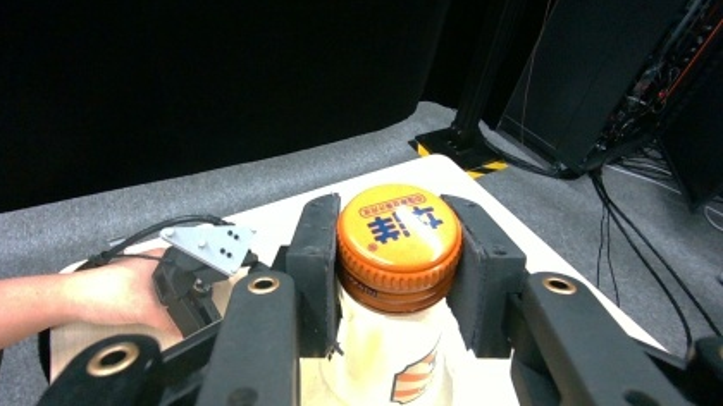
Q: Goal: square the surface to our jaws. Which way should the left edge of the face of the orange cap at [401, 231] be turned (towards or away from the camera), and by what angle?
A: Turn it 1° towards the camera
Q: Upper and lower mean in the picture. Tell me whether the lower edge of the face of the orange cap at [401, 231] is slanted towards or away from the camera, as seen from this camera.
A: Towards
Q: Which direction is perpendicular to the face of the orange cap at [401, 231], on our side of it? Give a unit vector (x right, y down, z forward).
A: (0.00, -0.80, -0.60)
